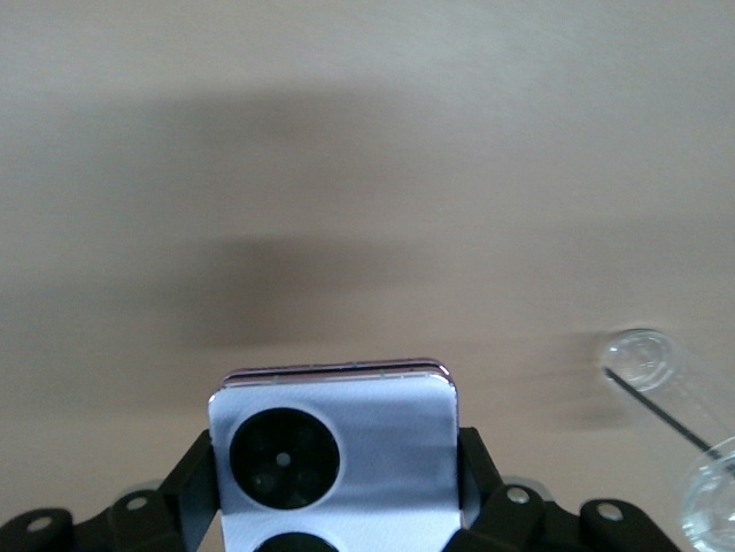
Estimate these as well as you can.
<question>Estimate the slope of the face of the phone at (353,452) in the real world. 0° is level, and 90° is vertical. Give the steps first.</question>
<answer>Normal (right, down, forward): (0.00, 0.10, -0.99)
Up: (-0.01, 0.39, -0.92)
Result: 17°</answer>
